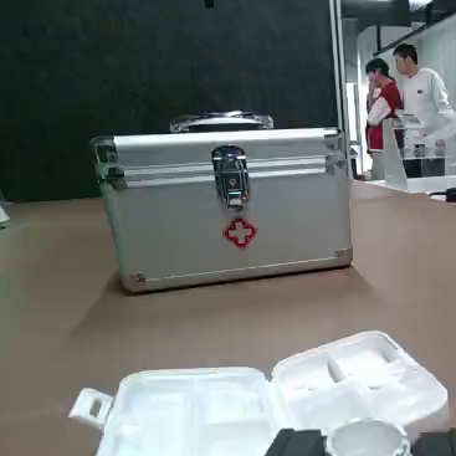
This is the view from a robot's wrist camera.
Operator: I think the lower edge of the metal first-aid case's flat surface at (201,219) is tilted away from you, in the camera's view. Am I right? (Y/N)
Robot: Y
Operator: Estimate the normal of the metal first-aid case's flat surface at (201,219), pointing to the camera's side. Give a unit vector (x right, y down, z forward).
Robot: [0.02, 0.16, -0.99]
